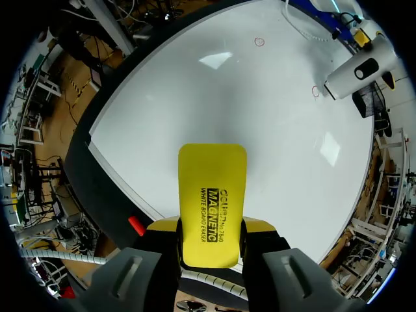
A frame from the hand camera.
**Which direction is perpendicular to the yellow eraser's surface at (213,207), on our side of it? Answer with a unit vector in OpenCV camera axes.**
[-0.03, -0.06, -1.00]

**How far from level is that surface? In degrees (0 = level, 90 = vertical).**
1°

